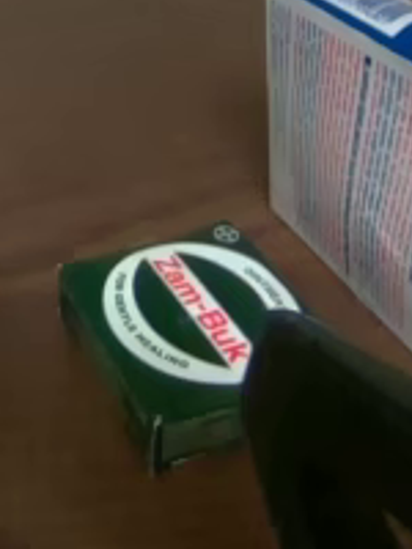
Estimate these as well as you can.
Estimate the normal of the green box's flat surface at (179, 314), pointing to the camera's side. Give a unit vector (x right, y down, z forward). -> [0.08, -0.71, -0.70]
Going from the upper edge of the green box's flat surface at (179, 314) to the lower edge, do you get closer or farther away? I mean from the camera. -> Closer
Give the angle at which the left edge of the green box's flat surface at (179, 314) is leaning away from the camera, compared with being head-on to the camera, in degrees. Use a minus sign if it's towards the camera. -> -5
